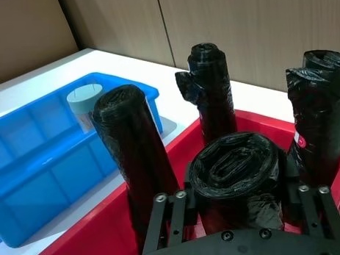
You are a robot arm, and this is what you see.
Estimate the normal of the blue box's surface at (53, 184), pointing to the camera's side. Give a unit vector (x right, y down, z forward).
[0.70, 0.31, -0.64]
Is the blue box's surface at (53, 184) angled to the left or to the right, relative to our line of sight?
to the right
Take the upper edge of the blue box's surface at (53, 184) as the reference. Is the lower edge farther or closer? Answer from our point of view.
farther
